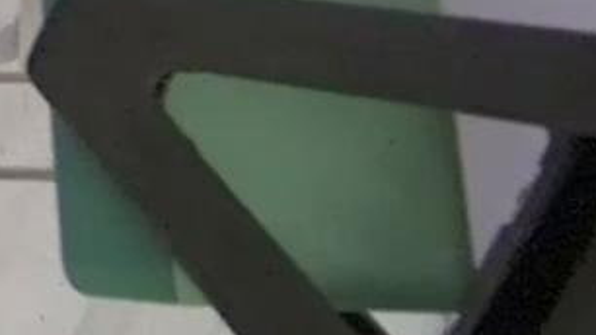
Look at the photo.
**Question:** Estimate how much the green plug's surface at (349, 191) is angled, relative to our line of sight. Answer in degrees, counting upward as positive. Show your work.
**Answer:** Normal (right, down, forward): (0.19, 0.13, -0.97)
Result: -8

